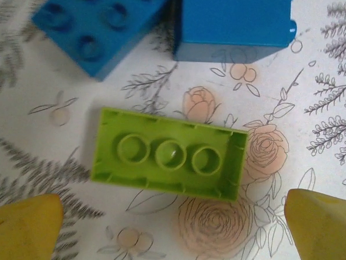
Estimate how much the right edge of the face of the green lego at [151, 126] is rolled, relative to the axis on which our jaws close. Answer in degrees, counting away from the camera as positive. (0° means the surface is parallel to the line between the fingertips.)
6
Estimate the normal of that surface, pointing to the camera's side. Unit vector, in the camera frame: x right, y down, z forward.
x=0.11, y=0.11, z=-0.99
